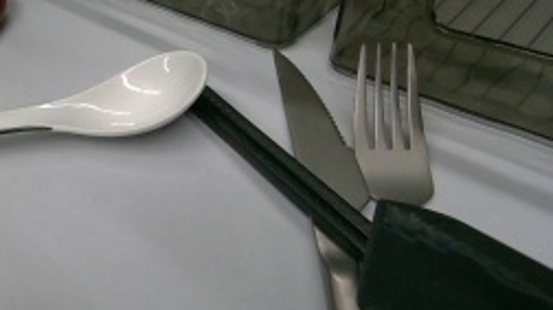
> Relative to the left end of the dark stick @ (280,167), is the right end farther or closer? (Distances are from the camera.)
closer
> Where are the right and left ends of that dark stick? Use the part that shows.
(371,249) and (199,95)
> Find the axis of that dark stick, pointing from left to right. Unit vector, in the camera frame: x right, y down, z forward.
[0.62, 0.57, -0.54]
